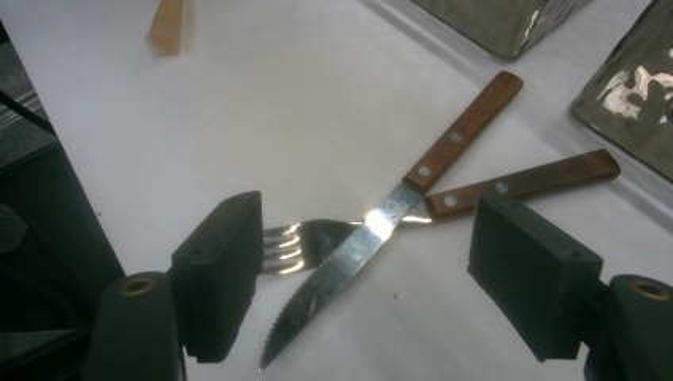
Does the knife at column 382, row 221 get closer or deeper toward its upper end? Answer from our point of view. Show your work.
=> Ends: upper column 515, row 74; lower column 253, row 362
Axis, lower to upper (right, down, forward): [0.68, -0.69, 0.25]
Result: deeper
